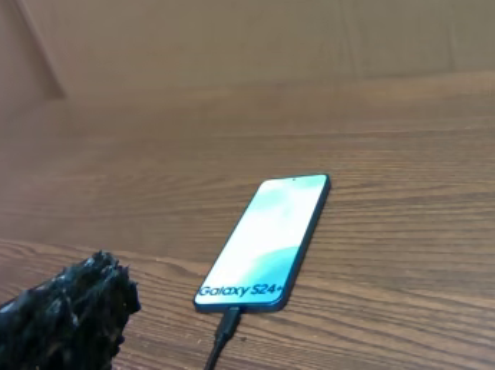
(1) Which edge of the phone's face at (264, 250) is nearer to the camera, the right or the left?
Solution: Right.
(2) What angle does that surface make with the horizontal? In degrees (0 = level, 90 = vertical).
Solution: 1°.
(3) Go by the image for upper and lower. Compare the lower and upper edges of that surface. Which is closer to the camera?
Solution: Lower.
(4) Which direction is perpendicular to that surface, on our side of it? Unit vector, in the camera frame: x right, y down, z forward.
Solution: (-0.36, -0.80, -0.49)
